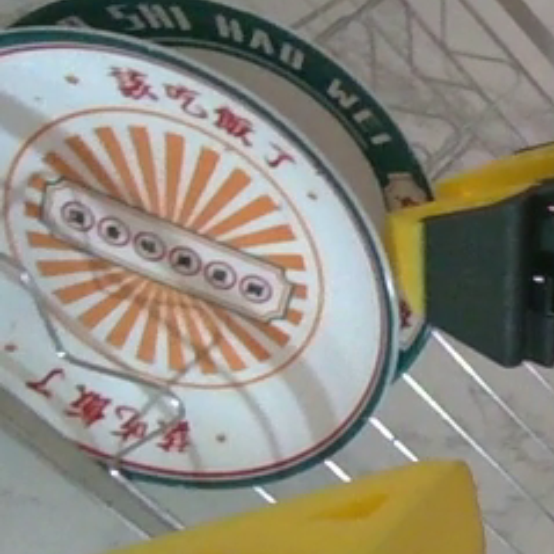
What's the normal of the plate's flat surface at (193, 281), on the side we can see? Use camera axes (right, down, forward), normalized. x=-0.45, y=0.47, z=-0.76
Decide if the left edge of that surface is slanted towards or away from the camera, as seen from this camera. away from the camera
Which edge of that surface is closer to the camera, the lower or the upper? the upper edge
